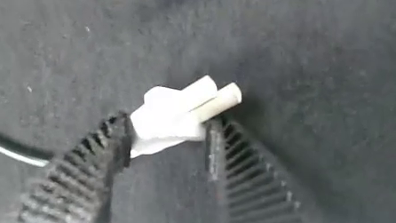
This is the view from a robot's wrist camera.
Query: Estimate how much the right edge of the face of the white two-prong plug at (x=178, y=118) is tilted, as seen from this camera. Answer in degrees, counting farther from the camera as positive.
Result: -2
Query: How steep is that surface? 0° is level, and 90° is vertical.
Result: 18°
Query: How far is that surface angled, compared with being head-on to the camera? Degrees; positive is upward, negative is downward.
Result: -6
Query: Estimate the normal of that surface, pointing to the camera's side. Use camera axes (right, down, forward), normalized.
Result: [0.01, 0.09, -1.00]
